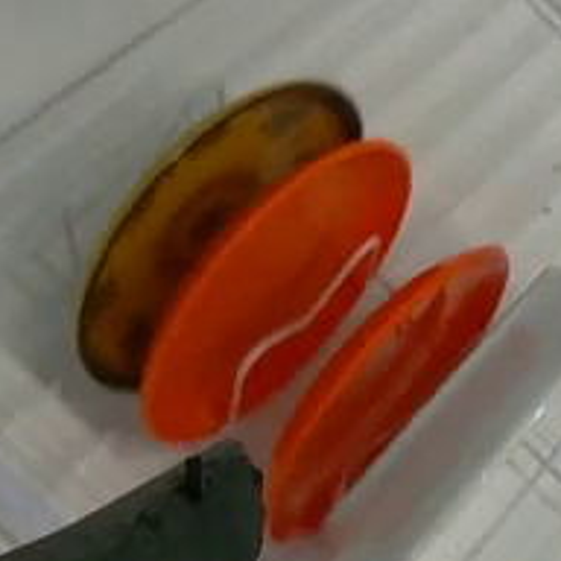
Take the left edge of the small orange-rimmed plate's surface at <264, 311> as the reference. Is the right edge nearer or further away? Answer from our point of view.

further away

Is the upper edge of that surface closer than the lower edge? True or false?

true

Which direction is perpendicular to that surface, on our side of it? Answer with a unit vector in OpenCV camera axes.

[0.71, 0.47, -0.52]

